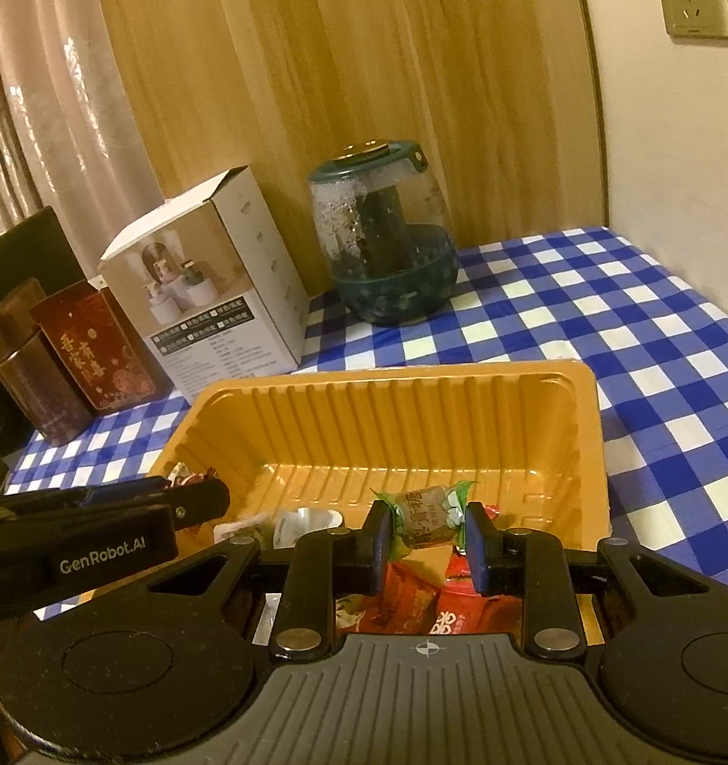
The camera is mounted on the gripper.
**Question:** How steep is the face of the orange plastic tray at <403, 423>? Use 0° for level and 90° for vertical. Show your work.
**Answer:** Normal (right, down, forward): (-0.36, 0.45, -0.82)
Up: (-0.30, -0.74, -0.60)
Result: 75 degrees.

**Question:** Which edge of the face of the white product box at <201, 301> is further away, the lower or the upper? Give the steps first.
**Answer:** Normal (right, down, forward): (0.02, 0.63, -0.78)
Result: Lower.

